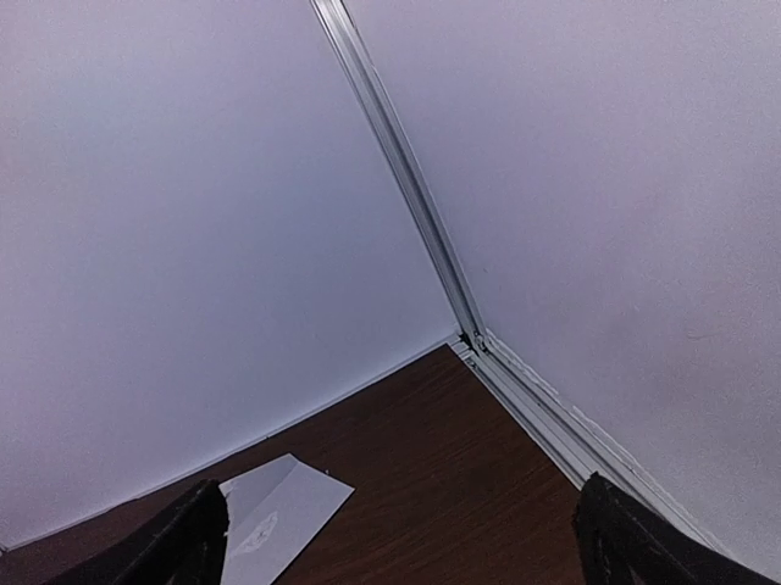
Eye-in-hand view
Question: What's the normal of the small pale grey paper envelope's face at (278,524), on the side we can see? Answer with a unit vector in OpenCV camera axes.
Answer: [-0.40, -0.83, -0.38]

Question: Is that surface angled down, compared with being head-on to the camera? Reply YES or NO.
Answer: NO

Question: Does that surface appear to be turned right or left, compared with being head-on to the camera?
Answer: Left.

